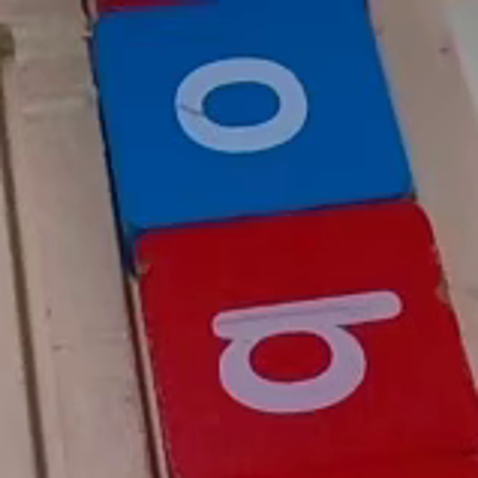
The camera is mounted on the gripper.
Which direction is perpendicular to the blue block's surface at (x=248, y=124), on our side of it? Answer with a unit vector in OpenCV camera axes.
(0.01, -0.65, -0.76)
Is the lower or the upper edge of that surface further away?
Upper
